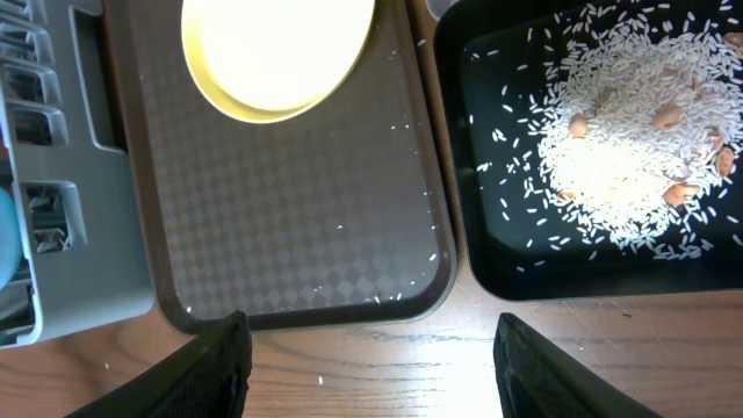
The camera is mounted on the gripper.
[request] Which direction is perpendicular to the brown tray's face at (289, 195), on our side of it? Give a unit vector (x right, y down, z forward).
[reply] [-0.36, 0.05, -0.93]
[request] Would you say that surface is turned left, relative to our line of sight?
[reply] Yep.
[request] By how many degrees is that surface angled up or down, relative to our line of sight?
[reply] Down by 1 degree.
